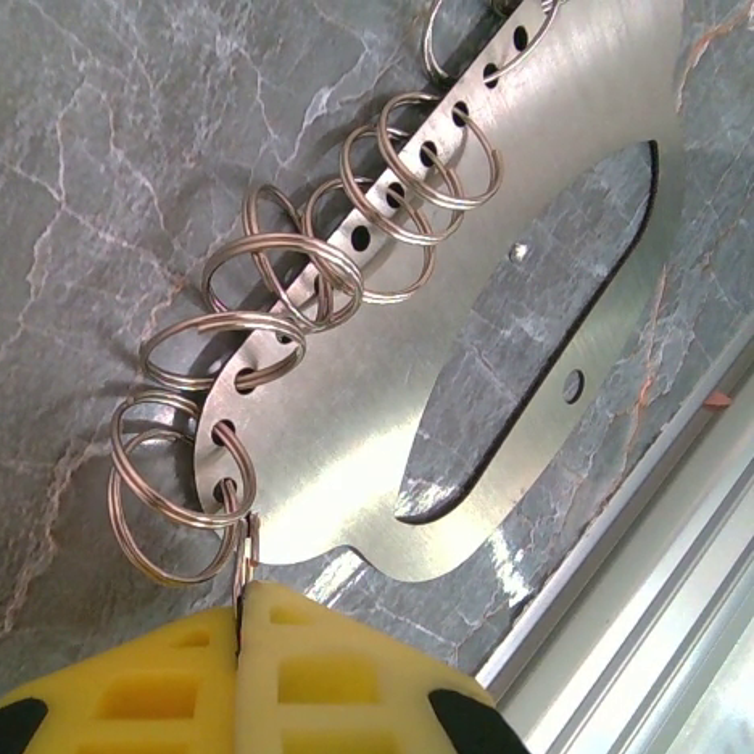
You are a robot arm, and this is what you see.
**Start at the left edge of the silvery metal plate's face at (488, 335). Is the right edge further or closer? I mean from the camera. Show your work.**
Normal (right, down, forward): [0.67, 0.17, -0.72]
Result: further

